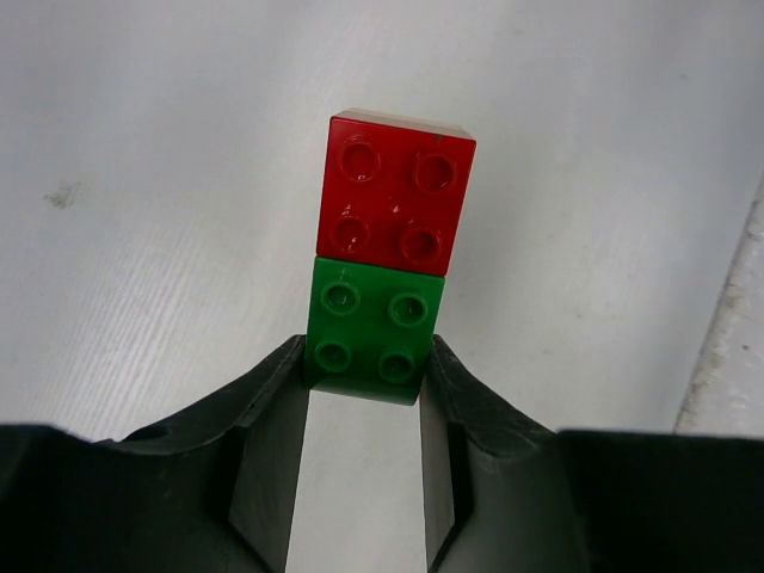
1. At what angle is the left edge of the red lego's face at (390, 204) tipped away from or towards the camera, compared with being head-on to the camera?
away by 2°
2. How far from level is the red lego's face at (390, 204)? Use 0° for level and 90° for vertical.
23°
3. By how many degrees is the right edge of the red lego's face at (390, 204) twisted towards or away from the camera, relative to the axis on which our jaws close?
towards by 3°
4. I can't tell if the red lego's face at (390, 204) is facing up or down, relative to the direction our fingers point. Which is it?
up
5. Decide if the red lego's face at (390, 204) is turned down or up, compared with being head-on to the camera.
down
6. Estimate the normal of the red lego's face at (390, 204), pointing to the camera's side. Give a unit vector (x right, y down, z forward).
(-0.05, 0.33, -0.94)
